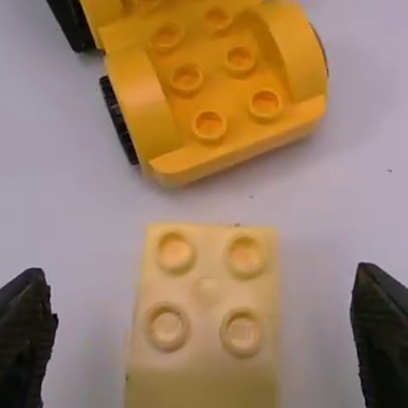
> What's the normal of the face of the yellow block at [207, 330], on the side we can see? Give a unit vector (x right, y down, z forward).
[0.02, -0.33, -0.95]
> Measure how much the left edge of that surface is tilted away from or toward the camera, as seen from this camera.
1 degree toward
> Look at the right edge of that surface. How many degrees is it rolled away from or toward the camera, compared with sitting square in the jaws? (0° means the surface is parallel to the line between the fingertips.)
1 degree away
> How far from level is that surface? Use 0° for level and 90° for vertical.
3 degrees
